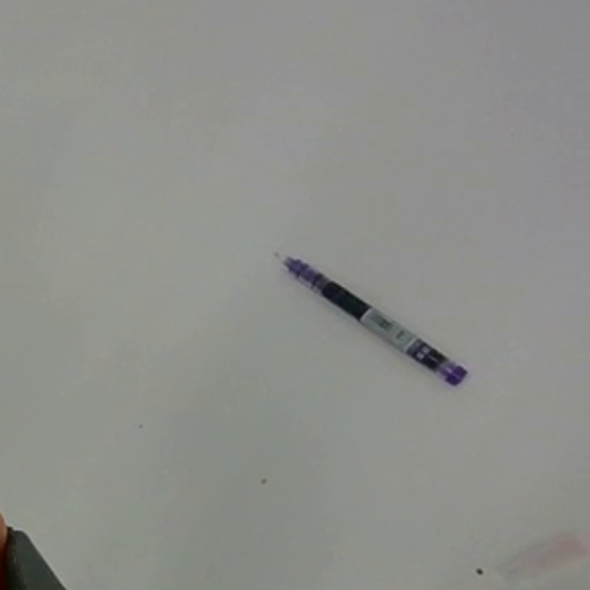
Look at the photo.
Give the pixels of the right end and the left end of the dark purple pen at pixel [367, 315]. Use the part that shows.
[463, 380] and [278, 255]
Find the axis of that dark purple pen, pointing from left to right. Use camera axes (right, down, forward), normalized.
[0.73, 0.55, -0.41]
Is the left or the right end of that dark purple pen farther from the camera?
left
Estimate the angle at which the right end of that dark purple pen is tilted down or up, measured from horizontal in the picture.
34 degrees down
